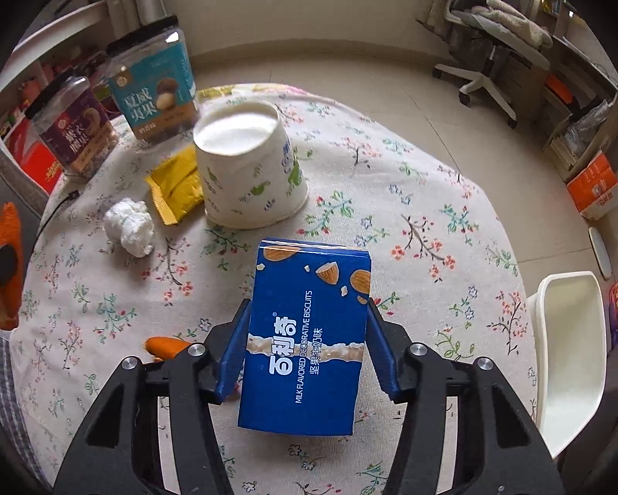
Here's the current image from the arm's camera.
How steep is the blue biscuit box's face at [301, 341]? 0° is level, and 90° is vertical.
10 degrees
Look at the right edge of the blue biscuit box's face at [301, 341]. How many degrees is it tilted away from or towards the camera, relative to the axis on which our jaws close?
0 degrees
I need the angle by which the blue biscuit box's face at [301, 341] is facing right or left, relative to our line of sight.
left by 1 degree
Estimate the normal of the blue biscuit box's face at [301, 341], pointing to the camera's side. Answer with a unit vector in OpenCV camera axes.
[0.01, -0.29, -0.96]
